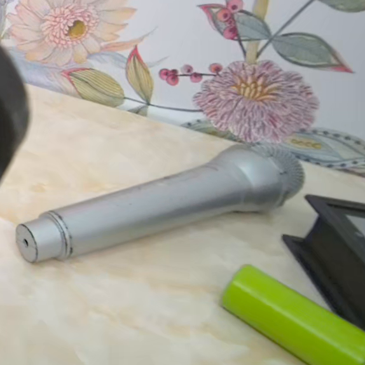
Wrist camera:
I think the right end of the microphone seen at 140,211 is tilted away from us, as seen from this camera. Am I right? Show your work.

Ends: right 299,162; left 18,248
Axis, left to right (right, down, forward): (0.66, -0.26, 0.70)
Result: Yes

